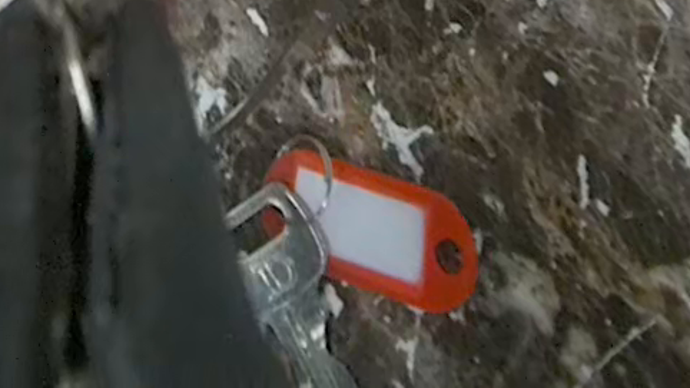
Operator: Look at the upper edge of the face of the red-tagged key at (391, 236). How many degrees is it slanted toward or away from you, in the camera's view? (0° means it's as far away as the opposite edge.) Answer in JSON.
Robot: {"direction": "away", "degrees": 3}
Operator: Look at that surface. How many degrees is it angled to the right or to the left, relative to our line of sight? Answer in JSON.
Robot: {"direction": "right", "degrees": 8}
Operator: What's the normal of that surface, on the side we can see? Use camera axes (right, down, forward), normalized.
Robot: [0.11, -0.08, -0.99]
